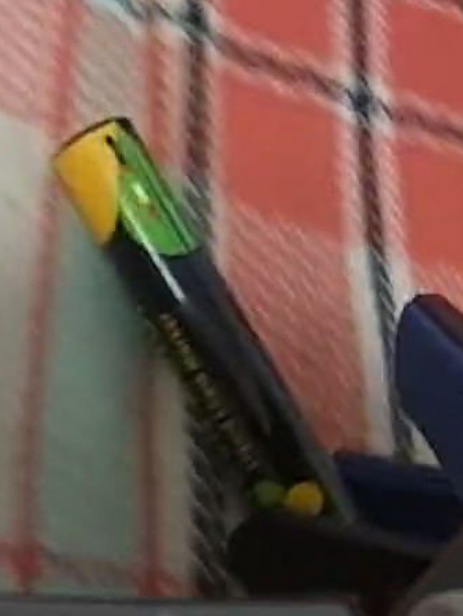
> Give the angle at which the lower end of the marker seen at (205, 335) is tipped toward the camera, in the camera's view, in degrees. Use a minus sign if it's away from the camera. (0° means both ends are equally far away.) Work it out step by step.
Ends: lower (330, 535); upper (82, 131)
Axis, upper to lower (right, down, forward): (0.52, 0.85, -0.03)
Result: 1
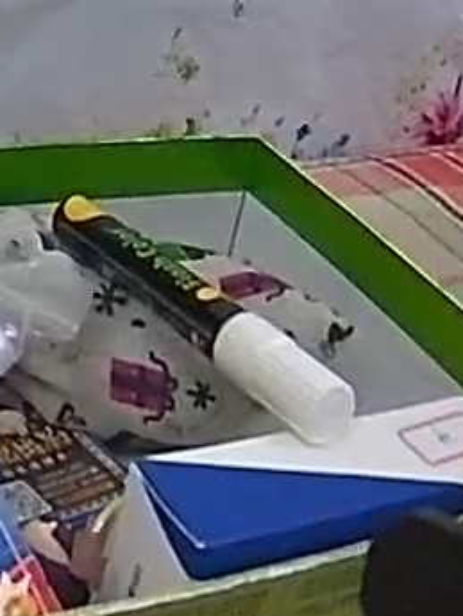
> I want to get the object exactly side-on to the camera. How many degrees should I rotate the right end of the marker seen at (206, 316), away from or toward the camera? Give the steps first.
Ends: right (349, 431); left (58, 206)
Axis, left to right (right, down, forward): (0.57, 0.40, -0.72)
Result: turn it away from the camera by 48 degrees
